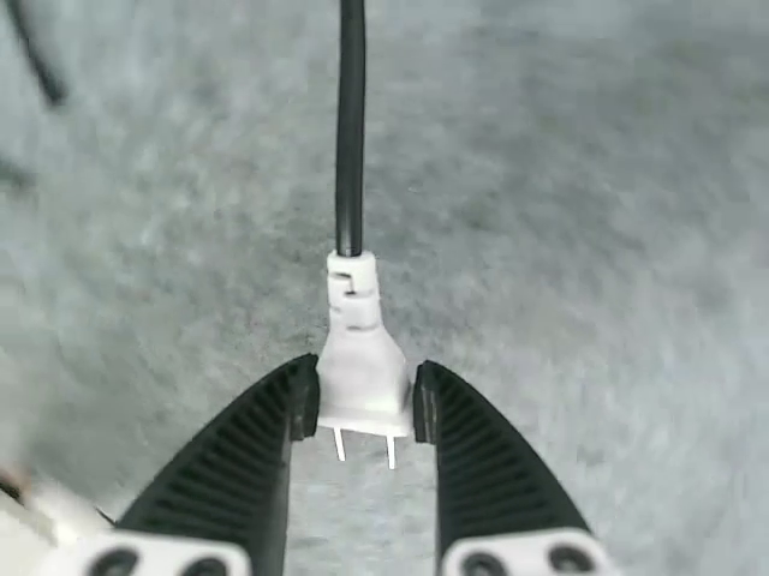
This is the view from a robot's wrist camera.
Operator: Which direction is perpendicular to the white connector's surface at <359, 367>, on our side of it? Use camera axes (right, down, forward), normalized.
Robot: (-0.11, 0.45, -0.89)
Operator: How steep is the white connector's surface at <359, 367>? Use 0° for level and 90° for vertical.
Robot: 3°
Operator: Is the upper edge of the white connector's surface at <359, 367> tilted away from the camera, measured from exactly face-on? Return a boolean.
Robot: false
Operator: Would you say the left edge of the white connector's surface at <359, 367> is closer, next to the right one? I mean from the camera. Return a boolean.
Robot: false
